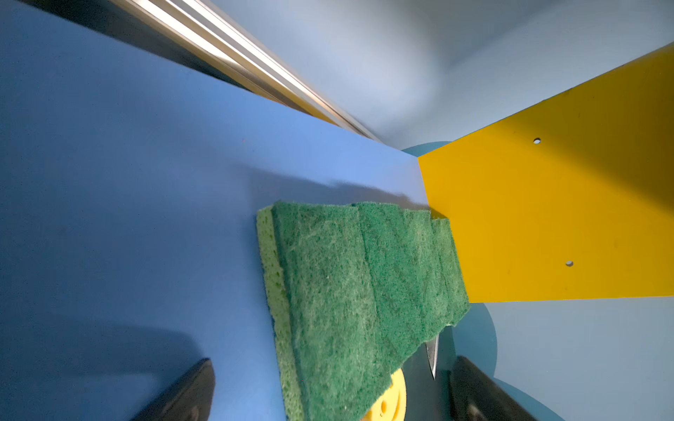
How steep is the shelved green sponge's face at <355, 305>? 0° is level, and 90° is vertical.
1°.
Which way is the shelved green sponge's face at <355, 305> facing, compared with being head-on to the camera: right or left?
Right.
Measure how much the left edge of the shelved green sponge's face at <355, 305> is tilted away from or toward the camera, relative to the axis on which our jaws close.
Toward by 46°.
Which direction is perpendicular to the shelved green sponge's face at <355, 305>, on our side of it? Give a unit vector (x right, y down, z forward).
x=0.74, y=-0.25, z=-0.63
